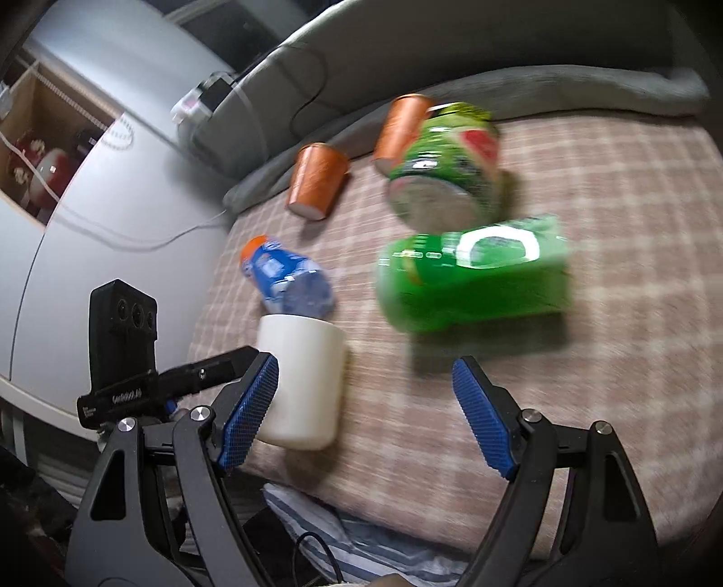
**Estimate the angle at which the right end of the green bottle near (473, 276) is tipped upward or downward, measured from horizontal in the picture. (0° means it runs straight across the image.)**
10° upward.

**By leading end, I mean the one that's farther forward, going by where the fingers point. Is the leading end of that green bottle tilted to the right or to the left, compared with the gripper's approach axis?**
To the left.

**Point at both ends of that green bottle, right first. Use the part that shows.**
(569, 258) and (376, 293)

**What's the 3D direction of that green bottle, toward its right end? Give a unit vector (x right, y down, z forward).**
(0.86, -0.15, -0.49)

